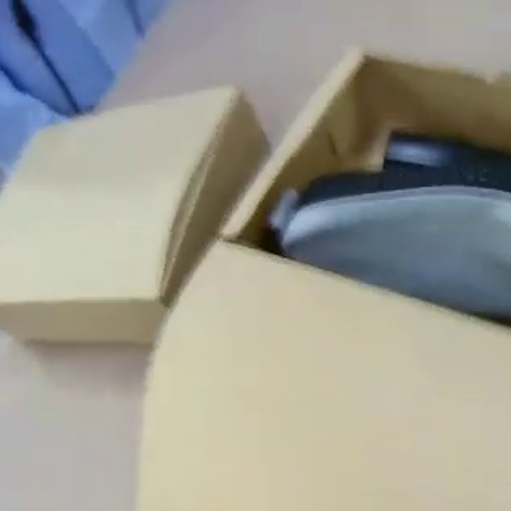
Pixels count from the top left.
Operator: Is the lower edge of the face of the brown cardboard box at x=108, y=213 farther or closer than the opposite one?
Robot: closer
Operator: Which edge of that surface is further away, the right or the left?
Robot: the left edge
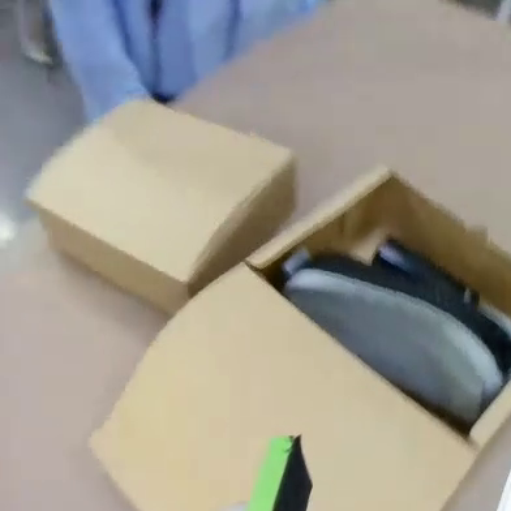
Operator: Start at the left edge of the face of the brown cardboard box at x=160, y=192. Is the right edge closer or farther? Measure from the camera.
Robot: closer
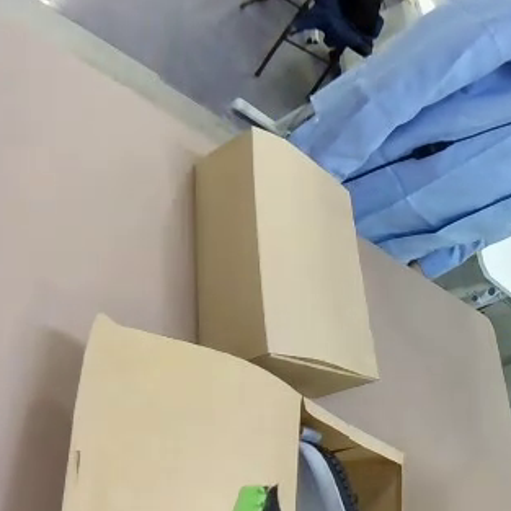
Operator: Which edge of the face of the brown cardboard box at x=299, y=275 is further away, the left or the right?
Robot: the right edge
